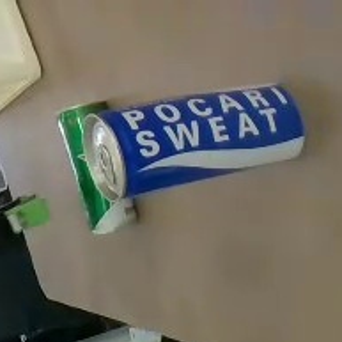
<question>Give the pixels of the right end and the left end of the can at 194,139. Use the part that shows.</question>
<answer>300,114 and 89,168</answer>
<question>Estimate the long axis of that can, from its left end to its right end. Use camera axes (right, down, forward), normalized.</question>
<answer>x=0.85, y=-0.26, z=0.45</answer>
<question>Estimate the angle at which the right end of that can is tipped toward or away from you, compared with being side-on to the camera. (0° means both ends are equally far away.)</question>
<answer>Away by 31 degrees</answer>
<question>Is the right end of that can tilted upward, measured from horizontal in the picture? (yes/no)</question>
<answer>Yes</answer>
